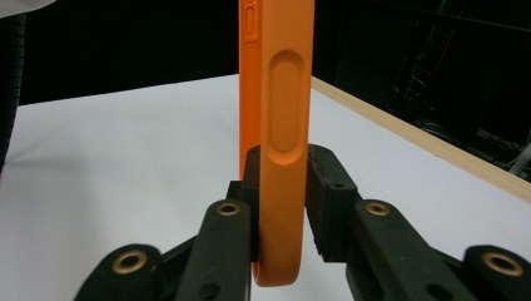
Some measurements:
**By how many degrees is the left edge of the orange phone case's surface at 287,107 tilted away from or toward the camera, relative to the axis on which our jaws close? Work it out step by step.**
Normal (right, down, forward): (0.04, 0.24, -0.97)
Line between the fingertips: (1.00, 0.01, 0.01)
Result: Toward by 2 degrees.

